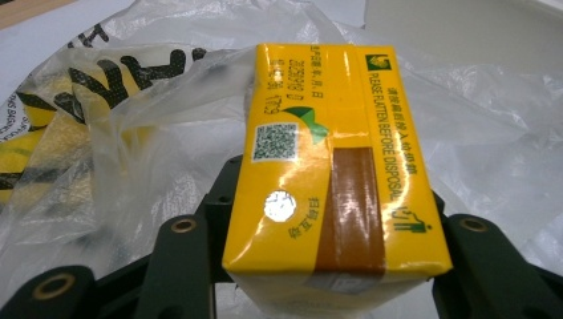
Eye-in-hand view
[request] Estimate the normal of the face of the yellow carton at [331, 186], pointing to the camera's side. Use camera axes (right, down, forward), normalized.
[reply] x=-0.01, y=-0.46, z=-0.89
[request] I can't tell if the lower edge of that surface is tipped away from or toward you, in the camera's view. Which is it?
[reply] Toward
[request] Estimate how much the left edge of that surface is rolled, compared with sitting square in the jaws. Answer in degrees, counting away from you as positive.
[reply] 0
